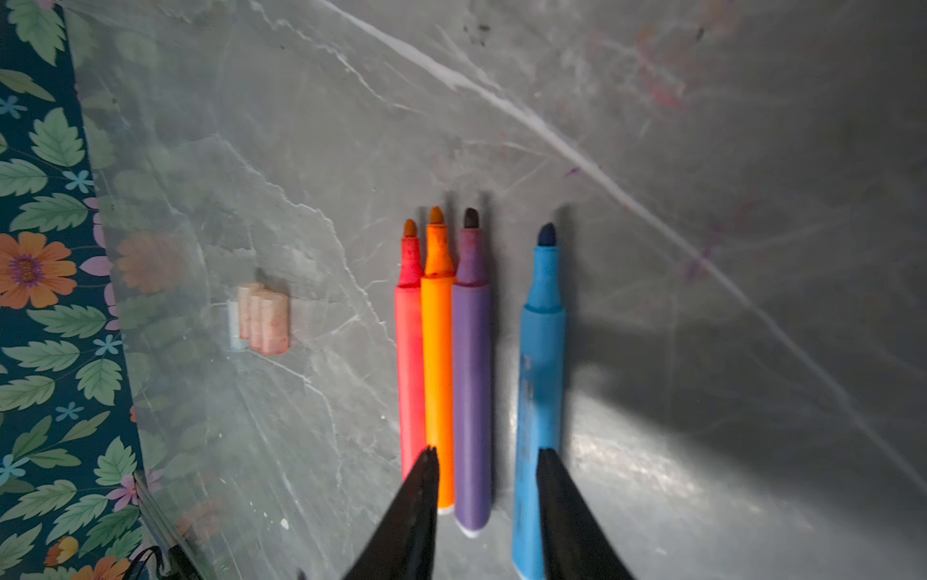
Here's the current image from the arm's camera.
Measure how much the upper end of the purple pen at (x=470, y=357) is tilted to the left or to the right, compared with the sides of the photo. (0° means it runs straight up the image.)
0°
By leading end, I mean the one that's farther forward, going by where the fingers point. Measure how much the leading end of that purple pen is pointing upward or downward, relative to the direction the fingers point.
up by 71°
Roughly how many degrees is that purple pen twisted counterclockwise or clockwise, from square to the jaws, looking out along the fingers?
0°
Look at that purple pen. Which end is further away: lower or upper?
lower
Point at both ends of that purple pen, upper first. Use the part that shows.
(x=470, y=208) and (x=471, y=537)
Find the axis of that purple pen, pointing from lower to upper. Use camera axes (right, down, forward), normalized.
(0.00, -0.99, -0.16)
